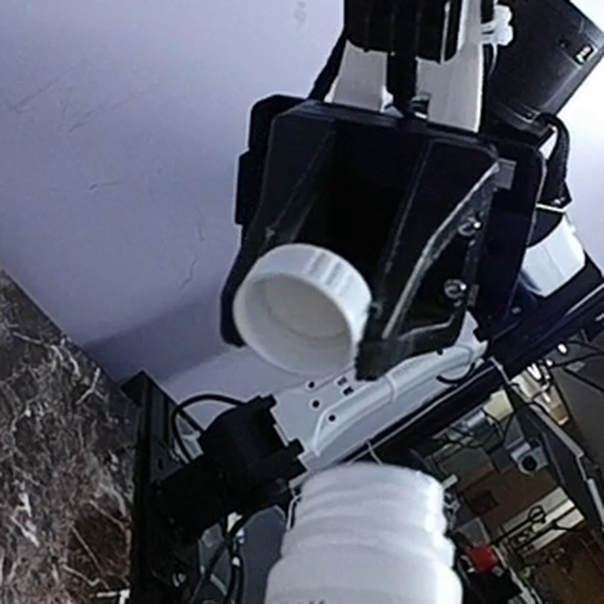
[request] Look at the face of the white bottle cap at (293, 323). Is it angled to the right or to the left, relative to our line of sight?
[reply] to the left
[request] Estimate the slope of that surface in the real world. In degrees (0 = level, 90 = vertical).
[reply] 63 deg
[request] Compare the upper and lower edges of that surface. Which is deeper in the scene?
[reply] the lower edge
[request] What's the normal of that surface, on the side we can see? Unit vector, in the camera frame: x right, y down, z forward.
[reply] x=-0.34, y=0.49, z=-0.81
